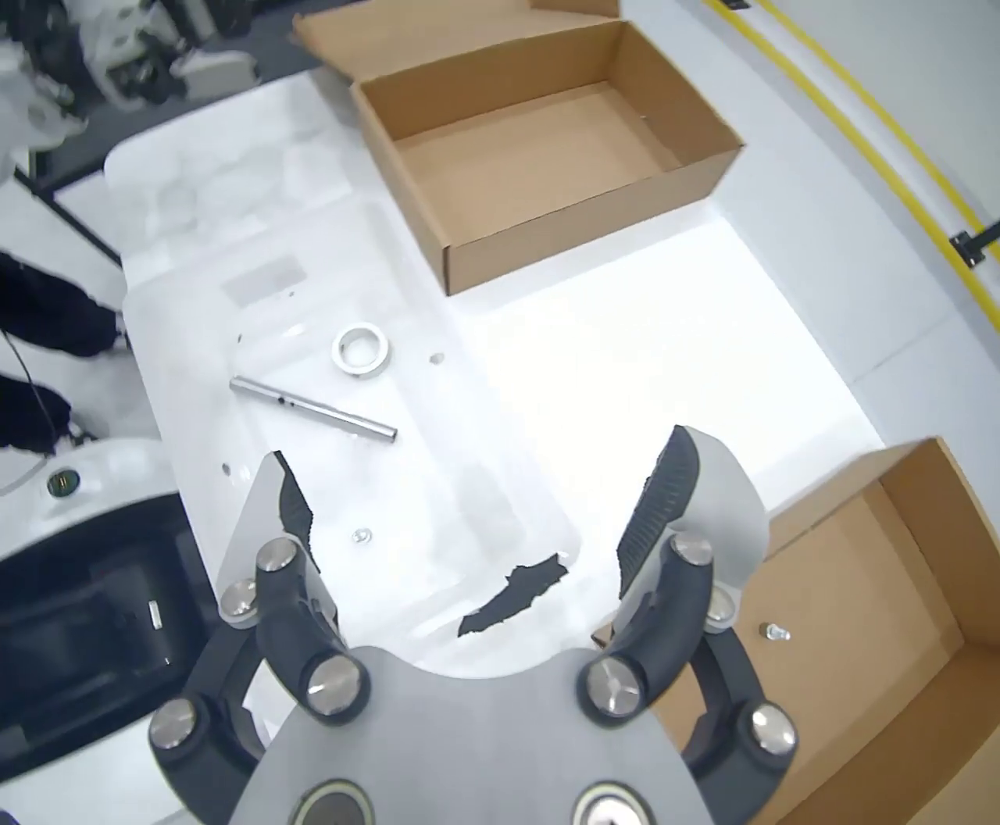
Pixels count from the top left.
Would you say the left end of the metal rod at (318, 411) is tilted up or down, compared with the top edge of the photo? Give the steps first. Ends: left (230, 379); right (395, 438)
Result: Up.
